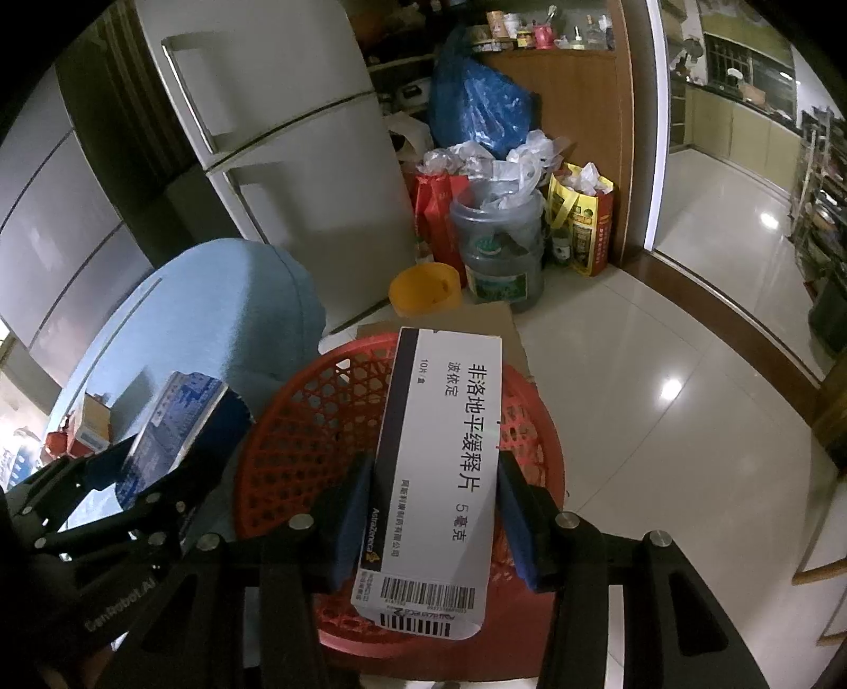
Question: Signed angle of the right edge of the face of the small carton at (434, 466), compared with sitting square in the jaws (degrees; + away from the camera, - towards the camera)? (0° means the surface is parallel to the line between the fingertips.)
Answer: -1

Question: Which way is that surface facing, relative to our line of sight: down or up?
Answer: Up.

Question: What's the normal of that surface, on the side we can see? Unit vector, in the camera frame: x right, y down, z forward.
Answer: (-0.02, -0.56, -0.83)

